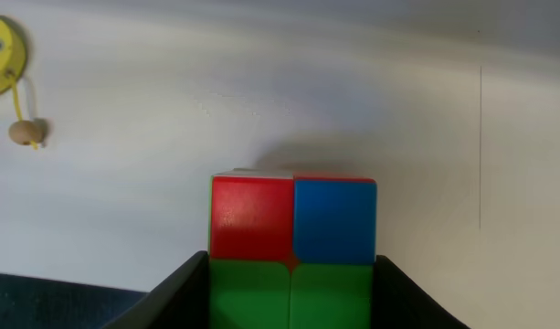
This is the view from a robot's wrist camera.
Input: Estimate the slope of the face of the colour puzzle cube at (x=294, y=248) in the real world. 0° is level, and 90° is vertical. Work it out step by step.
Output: Normal (right, down, forward): x=-0.04, y=-0.07, z=-1.00
Up: x=0.04, y=-0.22, z=-0.97
Result: 10 deg.
